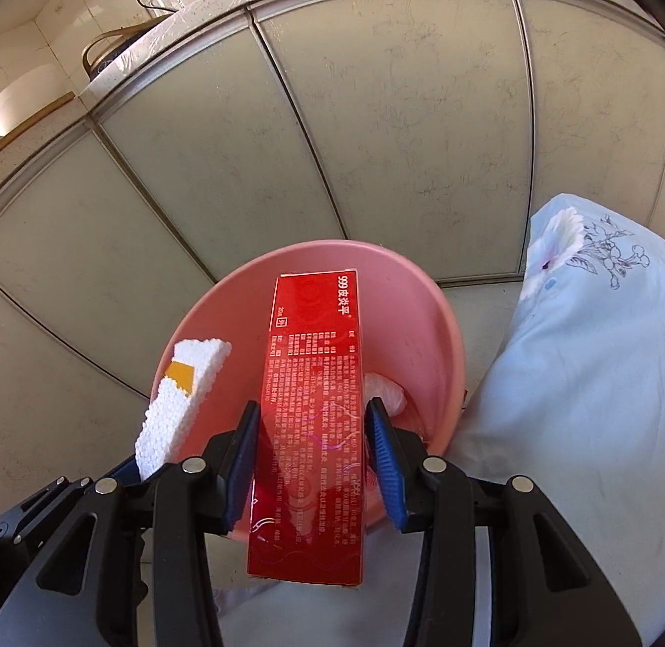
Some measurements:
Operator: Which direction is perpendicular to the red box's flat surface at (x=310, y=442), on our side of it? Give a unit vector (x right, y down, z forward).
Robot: (-0.10, -0.55, -0.83)
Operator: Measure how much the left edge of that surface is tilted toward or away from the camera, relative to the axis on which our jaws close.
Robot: away from the camera by 9 degrees
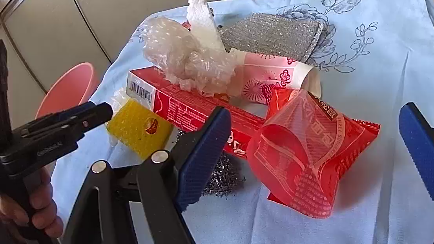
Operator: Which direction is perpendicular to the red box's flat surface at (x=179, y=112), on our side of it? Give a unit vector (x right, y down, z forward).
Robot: (-0.41, 0.42, -0.81)
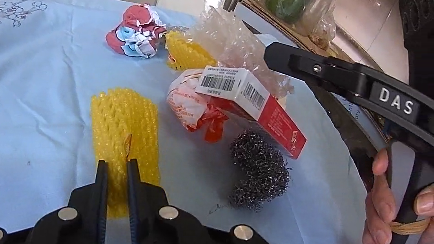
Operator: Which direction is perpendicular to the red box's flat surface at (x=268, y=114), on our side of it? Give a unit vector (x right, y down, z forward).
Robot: (0.65, 0.31, -0.69)
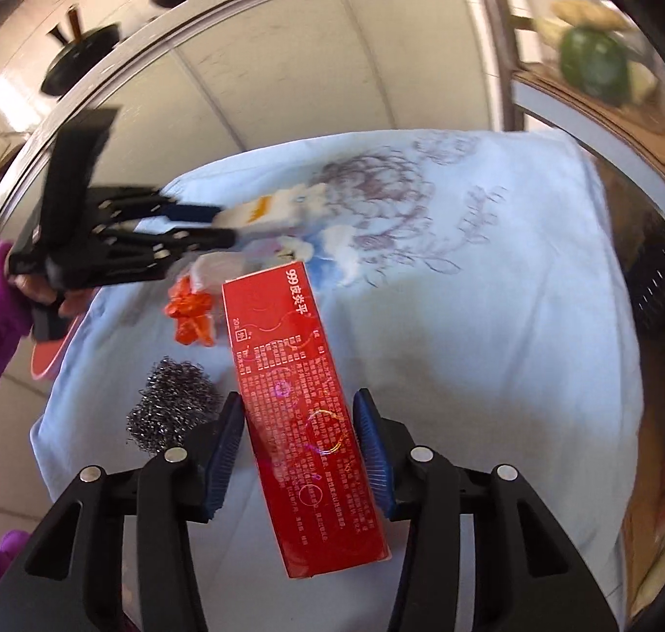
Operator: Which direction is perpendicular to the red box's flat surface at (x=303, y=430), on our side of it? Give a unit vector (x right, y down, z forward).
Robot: (-0.02, -0.46, -0.89)
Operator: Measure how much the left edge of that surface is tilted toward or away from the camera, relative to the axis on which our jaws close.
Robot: away from the camera by 7 degrees
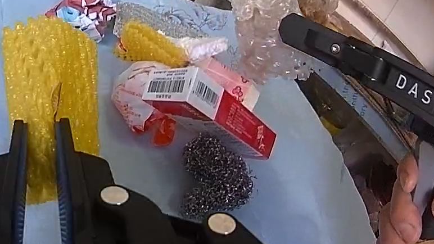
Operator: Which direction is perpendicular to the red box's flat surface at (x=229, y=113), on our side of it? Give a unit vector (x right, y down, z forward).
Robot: (0.79, 0.16, -0.59)
